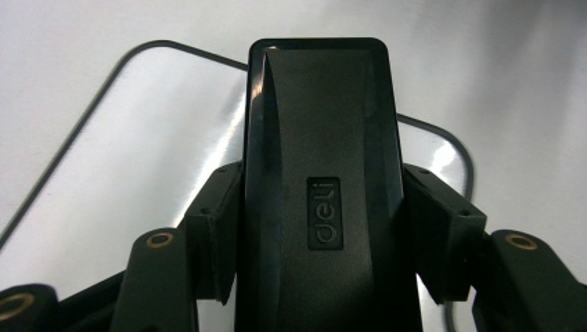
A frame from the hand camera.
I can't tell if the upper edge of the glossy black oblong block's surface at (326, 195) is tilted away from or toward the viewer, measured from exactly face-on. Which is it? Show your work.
Normal (right, down, forward): x=0.01, y=-0.30, z=-0.95
Result: away
